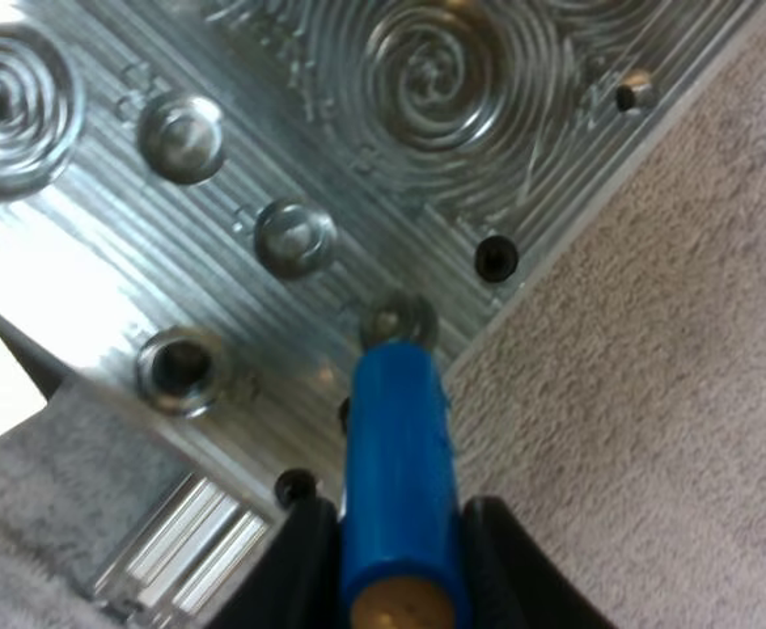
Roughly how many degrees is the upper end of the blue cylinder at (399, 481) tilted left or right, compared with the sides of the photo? left by 3°
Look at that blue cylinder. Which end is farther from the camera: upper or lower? the upper end
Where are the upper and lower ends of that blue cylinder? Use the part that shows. (393, 344) and (406, 628)
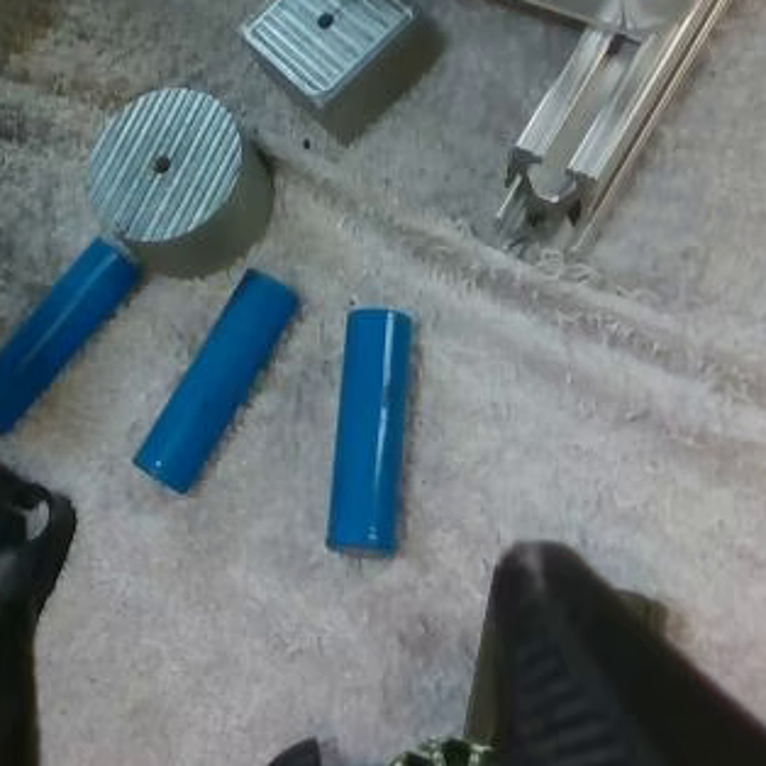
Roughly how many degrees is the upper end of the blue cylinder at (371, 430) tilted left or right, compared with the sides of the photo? right by 6°
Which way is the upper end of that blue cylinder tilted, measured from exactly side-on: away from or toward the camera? away from the camera
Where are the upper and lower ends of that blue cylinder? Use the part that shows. (385, 310) and (358, 554)
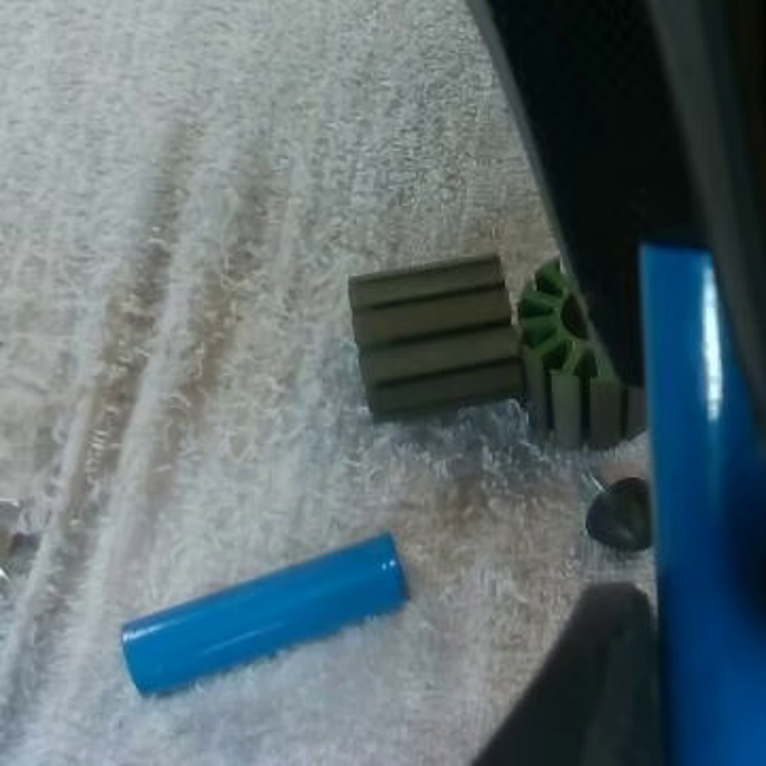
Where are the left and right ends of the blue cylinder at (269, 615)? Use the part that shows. (127, 666) and (400, 566)
